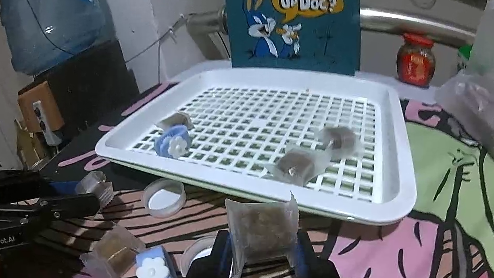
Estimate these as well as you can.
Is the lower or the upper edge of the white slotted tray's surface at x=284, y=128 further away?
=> the upper edge
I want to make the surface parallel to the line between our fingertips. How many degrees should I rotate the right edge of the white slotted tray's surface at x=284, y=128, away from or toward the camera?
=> turn it away from the camera by 5°
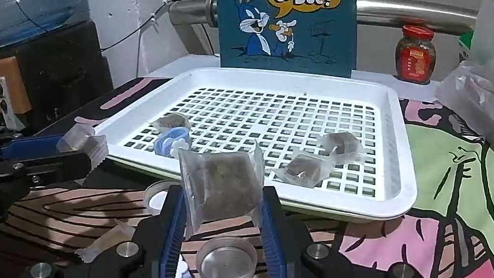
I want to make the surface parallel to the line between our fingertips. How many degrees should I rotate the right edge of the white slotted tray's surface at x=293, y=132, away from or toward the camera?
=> turn it away from the camera by 5°
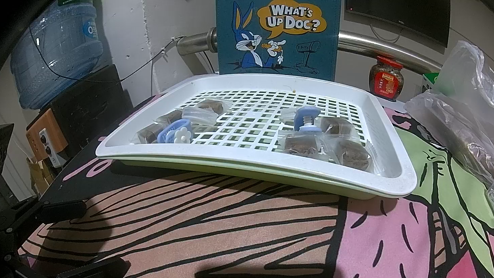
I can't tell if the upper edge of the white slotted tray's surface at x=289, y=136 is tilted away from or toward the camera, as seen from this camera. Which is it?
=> away from the camera
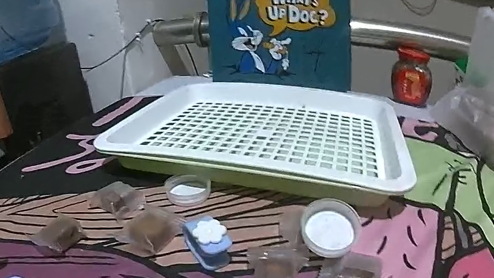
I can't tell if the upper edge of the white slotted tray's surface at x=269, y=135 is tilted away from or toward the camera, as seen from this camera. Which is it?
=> away from the camera
